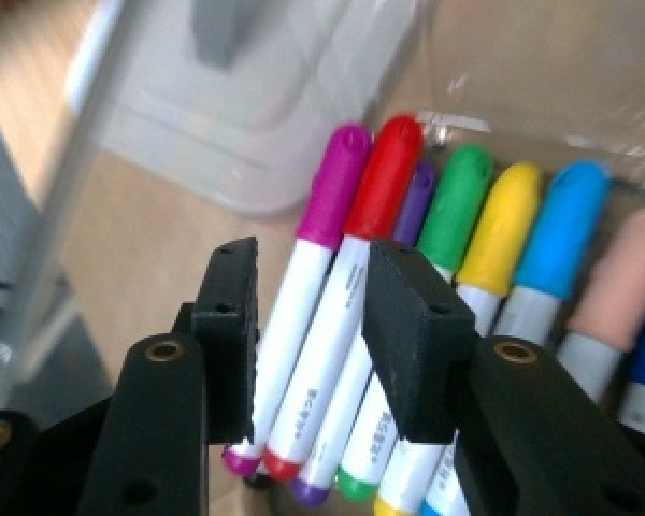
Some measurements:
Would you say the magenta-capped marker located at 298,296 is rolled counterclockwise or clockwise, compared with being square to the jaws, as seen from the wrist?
Clockwise
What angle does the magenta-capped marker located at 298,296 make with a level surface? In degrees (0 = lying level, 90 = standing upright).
3°
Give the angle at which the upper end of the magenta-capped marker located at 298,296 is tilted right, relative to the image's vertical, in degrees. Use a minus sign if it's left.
17
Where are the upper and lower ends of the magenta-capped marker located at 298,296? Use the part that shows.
351,123 and 243,476
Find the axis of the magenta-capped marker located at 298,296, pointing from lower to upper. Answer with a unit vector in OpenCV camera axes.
[0.29, -0.96, 0.02]
